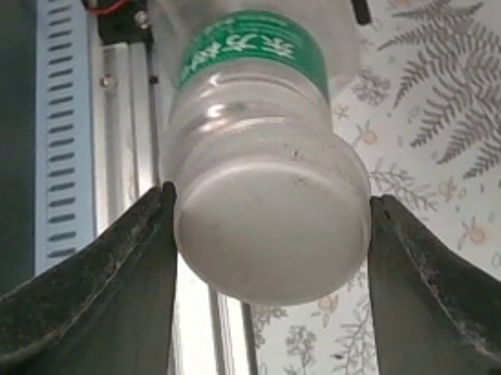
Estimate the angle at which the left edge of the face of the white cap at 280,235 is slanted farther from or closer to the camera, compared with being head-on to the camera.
farther by 1 degree
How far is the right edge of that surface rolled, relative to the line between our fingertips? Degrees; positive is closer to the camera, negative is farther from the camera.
0
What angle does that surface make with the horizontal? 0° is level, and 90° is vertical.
54 degrees
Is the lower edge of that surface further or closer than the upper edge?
further
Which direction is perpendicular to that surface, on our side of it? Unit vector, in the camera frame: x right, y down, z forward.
(-0.05, 0.56, -0.82)
